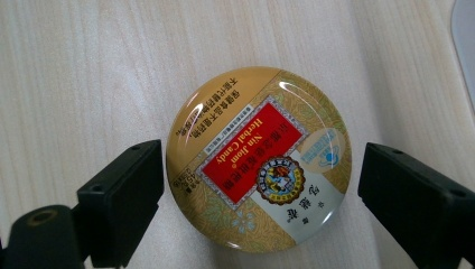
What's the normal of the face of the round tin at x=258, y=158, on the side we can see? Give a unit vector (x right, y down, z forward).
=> [0.01, -0.05, -1.00]
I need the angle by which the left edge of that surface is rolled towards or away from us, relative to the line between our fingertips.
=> 0°
